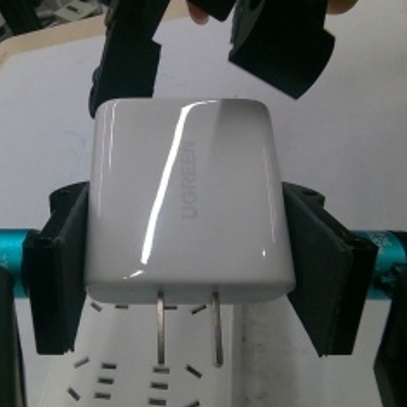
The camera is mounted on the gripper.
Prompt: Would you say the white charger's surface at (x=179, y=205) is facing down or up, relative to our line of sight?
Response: Up.

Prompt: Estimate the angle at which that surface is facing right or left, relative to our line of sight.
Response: Right by 3 deg.

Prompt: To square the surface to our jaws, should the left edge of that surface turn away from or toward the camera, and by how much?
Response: Turn it toward the camera by 2 deg.

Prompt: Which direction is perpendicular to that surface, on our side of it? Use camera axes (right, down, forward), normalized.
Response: (0.10, -0.44, -0.89)

